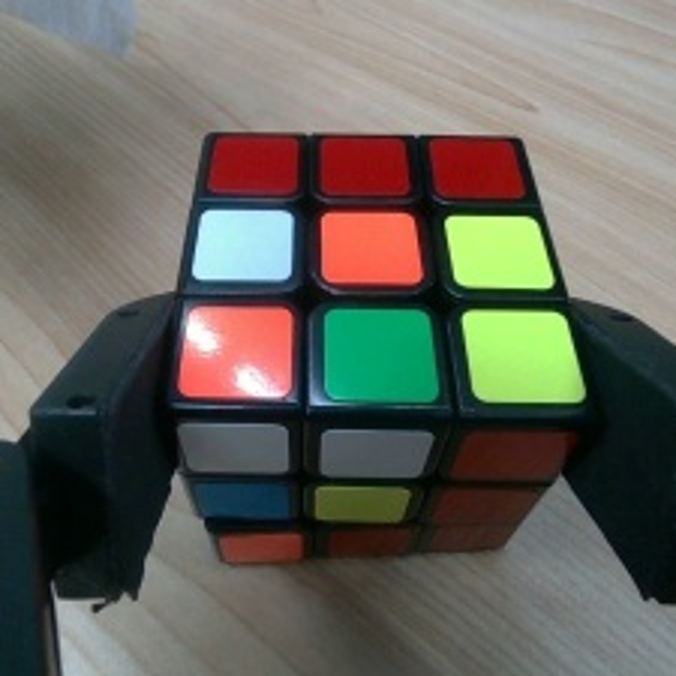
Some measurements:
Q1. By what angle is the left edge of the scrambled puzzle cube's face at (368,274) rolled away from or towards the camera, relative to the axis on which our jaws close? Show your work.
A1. Normal (right, down, forward): (0.06, -0.56, -0.83)
Line between the fingertips: (1.00, 0.00, 0.07)
Result: 0°

